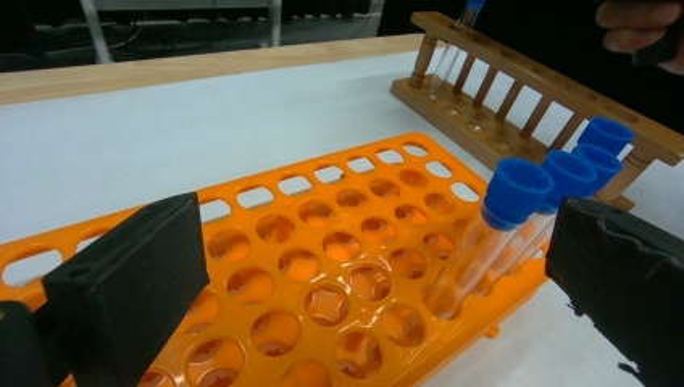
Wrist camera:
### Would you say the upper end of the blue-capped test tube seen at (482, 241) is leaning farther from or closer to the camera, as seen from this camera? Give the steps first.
Ends: upper (535, 164); lower (432, 313)
Axis, lower to upper (right, down, forward): (0.12, -0.69, -0.72)
Result: closer

